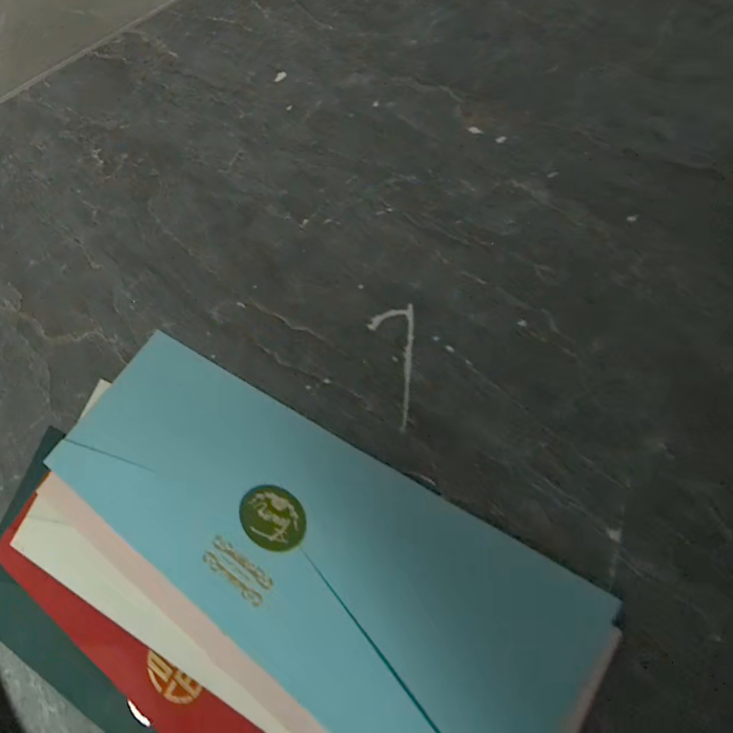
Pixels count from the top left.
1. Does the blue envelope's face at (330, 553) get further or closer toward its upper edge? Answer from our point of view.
Further
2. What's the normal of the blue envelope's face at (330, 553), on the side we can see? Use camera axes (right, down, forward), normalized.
x=-0.10, y=-0.48, z=-0.87
